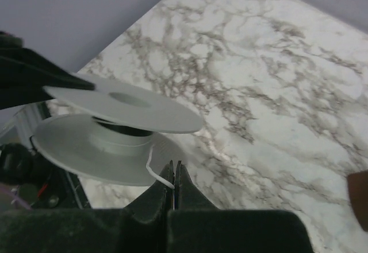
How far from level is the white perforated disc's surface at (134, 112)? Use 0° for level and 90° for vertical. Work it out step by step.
Normal (right, down, forward): [0.30, -0.90, -0.31]
Up: [-0.32, -0.39, -0.86]
Result: 59°
